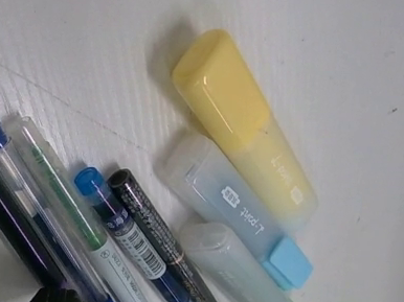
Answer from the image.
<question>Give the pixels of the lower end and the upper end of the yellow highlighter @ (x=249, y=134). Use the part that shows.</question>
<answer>(x=304, y=226) and (x=192, y=41)</answer>
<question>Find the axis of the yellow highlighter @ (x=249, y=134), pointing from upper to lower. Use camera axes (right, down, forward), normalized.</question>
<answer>[0.45, 0.59, 0.67]</answer>
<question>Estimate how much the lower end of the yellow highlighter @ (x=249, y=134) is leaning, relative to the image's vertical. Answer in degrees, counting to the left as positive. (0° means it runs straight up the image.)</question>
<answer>-31</answer>
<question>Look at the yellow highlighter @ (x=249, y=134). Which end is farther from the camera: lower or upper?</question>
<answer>Lower</answer>
